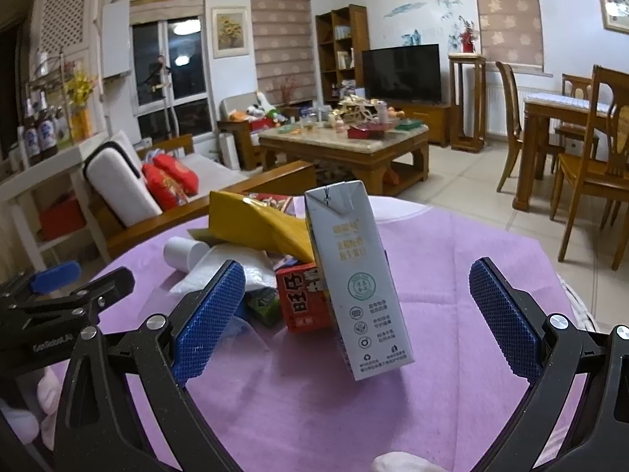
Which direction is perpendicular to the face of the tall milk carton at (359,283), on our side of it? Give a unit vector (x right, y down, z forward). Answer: x=-0.01, y=-0.13, z=-0.99
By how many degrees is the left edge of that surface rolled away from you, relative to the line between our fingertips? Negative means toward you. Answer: -7
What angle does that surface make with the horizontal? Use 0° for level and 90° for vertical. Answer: 50 degrees.
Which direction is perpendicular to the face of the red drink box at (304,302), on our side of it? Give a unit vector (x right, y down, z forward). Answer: x=-0.06, y=-0.02, z=-1.00
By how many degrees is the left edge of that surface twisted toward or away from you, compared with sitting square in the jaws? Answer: 4 degrees toward.
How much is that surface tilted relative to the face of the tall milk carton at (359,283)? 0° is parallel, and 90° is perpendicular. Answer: 7 degrees.
